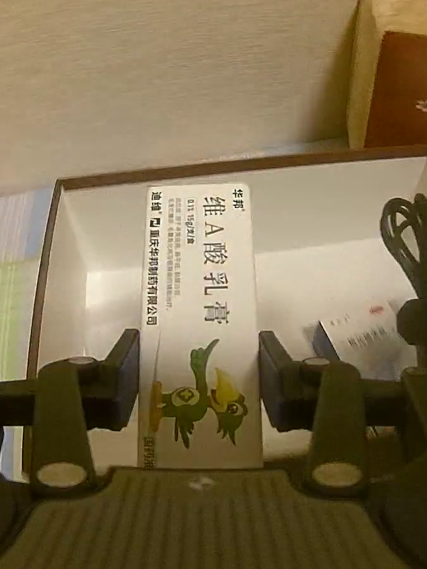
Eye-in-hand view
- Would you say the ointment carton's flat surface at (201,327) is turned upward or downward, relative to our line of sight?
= Upward
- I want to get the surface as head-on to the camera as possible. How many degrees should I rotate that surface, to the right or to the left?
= 0 degrees
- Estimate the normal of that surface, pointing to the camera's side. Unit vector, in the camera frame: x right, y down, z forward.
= x=0.01, y=-0.38, z=-0.92
